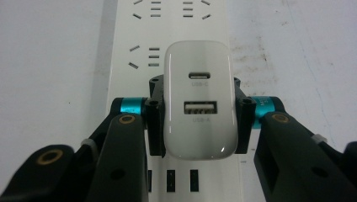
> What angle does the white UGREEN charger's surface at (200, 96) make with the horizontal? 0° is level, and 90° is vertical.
4°
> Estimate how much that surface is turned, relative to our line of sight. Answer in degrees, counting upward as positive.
14
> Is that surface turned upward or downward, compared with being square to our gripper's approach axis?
up
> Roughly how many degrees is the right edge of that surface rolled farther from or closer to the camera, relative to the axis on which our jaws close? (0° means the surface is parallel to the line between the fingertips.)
1° closer
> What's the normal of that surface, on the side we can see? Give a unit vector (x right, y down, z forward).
x=0.00, y=-0.21, z=-0.98
